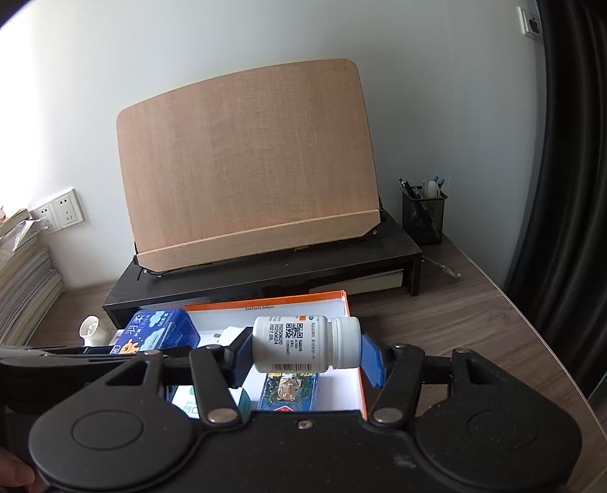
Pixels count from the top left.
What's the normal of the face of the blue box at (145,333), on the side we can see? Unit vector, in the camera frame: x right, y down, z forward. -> x=-0.23, y=-0.83, z=-0.50
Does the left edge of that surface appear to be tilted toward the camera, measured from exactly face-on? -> No.
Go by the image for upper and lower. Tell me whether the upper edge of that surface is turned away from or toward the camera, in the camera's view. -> Away.
